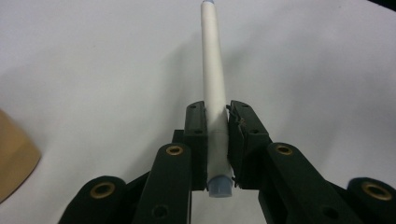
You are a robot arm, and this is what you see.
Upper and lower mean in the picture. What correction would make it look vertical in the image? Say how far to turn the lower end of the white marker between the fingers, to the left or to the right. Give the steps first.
Ends: lower (x=222, y=197); upper (x=206, y=0)
Result: Turn it left by 5 deg.

